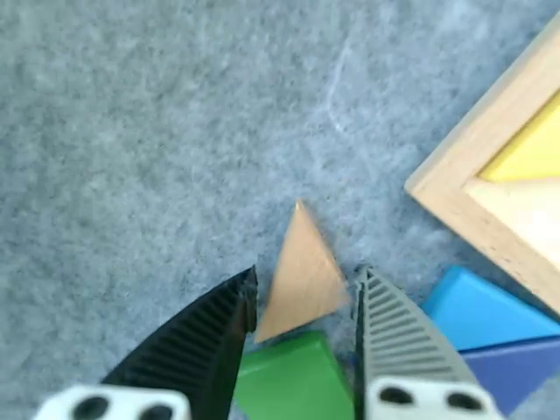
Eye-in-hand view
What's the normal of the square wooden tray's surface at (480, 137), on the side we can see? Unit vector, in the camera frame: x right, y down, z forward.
[-0.06, 0.40, -0.91]

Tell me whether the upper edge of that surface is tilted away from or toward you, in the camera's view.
Toward me

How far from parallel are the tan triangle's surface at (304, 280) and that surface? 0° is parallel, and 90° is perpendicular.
9 degrees

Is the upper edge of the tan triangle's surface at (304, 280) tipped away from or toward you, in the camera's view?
Toward me

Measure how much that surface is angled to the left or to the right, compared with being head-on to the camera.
To the left by 6 degrees

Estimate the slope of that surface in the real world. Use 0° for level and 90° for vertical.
6 degrees

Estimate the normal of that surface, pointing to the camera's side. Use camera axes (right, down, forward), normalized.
[-0.15, 0.28, -0.95]

